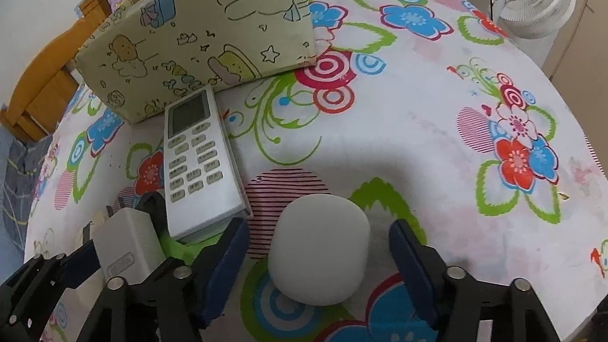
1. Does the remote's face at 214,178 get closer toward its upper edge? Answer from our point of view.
No
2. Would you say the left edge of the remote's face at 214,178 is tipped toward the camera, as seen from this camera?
No
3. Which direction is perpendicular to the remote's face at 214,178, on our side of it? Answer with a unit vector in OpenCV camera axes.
[-0.15, -0.56, -0.82]
